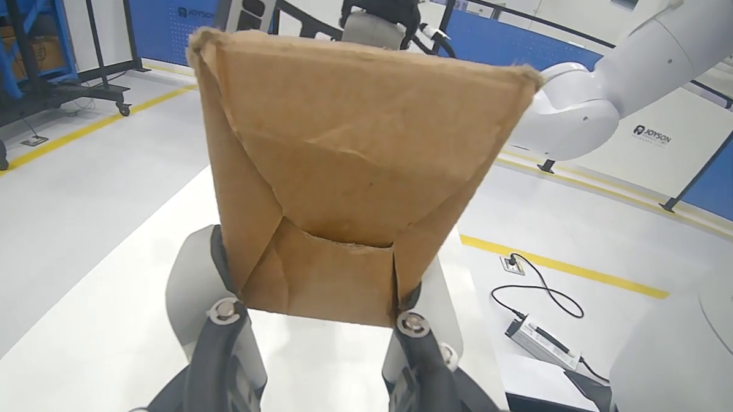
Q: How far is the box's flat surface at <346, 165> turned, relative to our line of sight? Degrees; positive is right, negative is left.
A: 0
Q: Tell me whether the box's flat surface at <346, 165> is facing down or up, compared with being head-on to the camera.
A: down
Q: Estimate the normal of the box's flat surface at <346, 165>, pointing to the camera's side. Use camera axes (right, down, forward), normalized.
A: (0.05, 0.49, -0.87)
